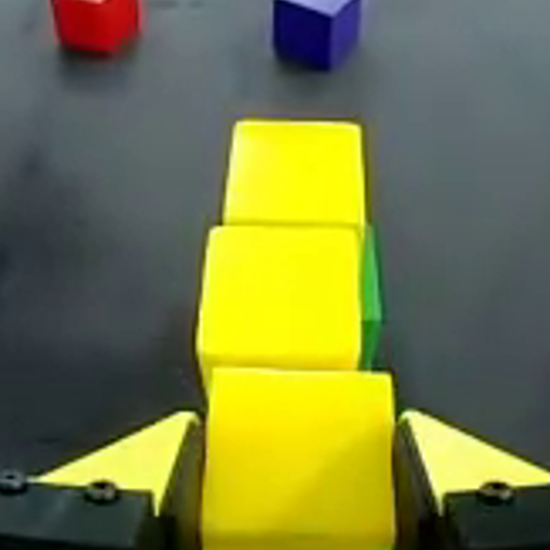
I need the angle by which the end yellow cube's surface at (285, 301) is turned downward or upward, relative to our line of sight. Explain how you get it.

Normal (right, down, forward): [-0.01, -0.54, -0.84]
Result: up by 30°

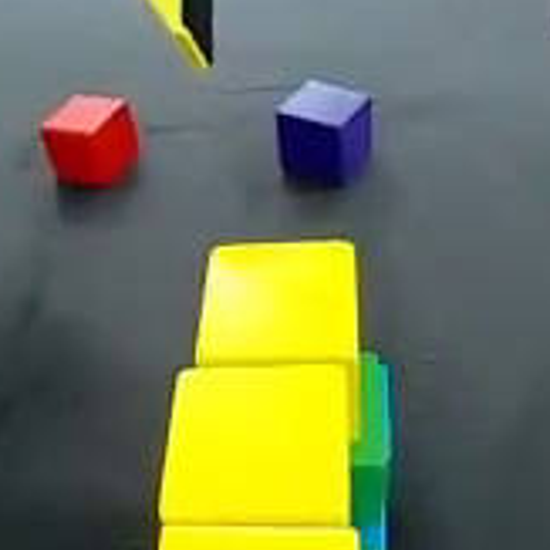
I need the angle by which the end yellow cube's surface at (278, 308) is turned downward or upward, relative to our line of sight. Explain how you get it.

Normal (right, down, forward): [-0.10, -0.68, -0.73]
Result: up by 40°

